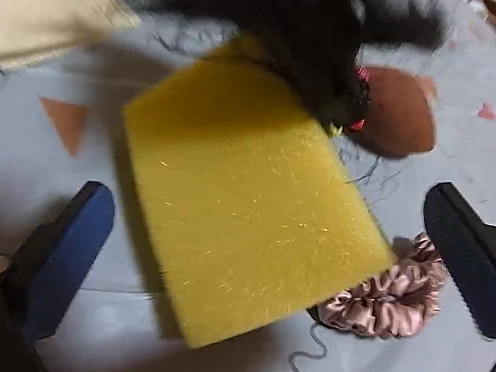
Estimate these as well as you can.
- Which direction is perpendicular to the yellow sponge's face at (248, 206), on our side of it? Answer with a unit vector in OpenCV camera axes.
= x=-0.37, y=-0.17, z=-0.91
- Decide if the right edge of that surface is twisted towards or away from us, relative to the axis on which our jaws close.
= towards us
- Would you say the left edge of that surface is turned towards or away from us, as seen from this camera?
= away from us
